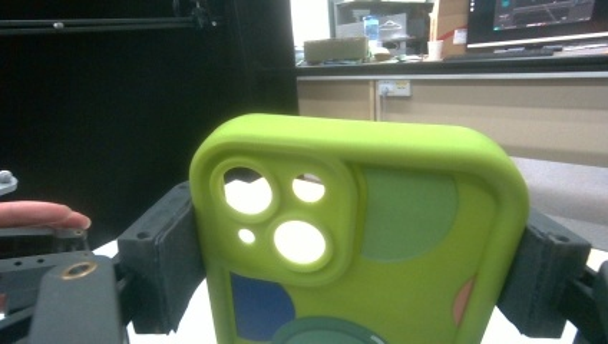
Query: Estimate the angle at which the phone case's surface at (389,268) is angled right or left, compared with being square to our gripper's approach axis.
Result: Left by 9°.
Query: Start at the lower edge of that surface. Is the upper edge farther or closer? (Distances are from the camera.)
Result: Closer.
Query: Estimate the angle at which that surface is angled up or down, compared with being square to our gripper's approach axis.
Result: Down by 2°.
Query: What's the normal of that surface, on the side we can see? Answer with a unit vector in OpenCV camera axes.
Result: x=-0.16, y=0.32, z=-0.94
